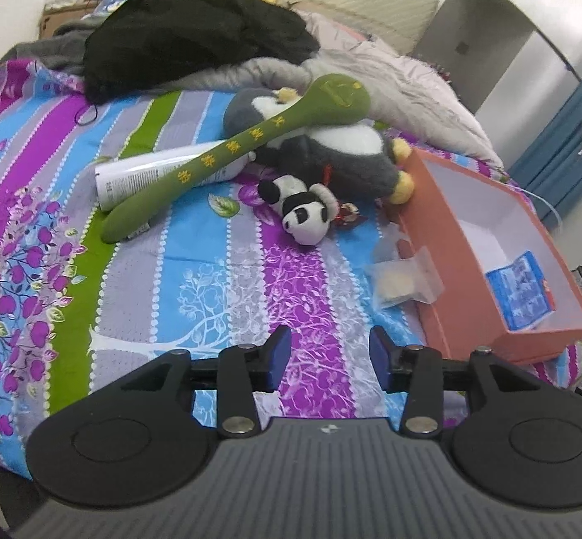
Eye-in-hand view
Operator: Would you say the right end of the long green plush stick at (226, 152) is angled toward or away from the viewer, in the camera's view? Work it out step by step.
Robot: Ends: right (364, 87); left (101, 239)
Axis, left to right (right, down, forward): (0.75, -0.60, 0.29)
Result: away from the viewer
